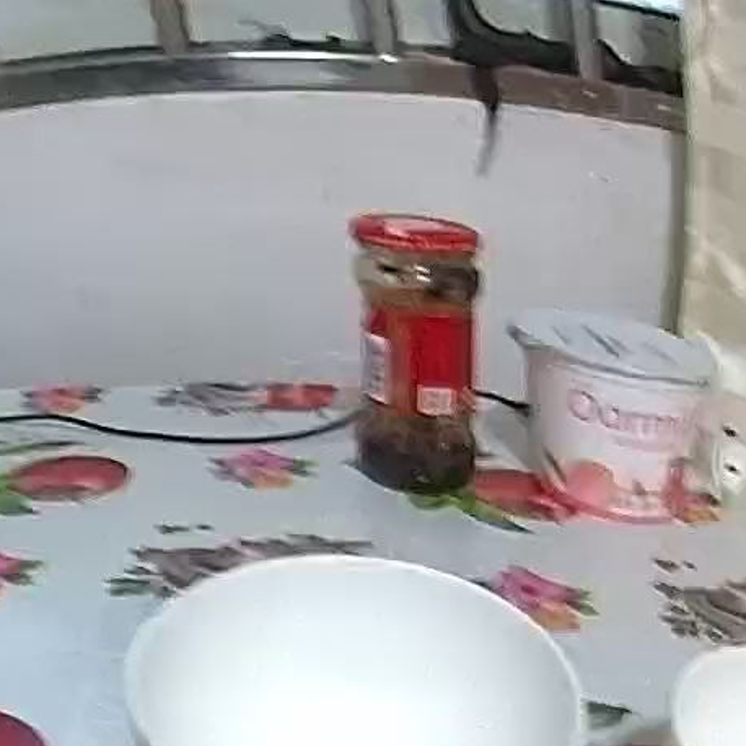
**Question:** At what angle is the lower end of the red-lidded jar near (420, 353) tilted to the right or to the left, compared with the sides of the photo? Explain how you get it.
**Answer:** Ends: lower (417, 492); upper (415, 214)
Result: 0°

